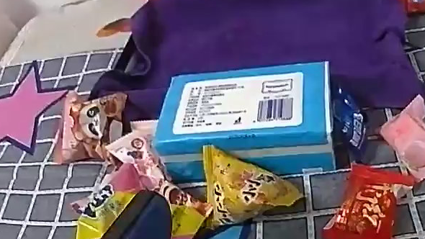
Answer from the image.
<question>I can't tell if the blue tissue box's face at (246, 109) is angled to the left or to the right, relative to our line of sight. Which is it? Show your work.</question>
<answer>Normal (right, down, forward): [-0.29, -0.66, -0.70]
Result: To the left.</answer>
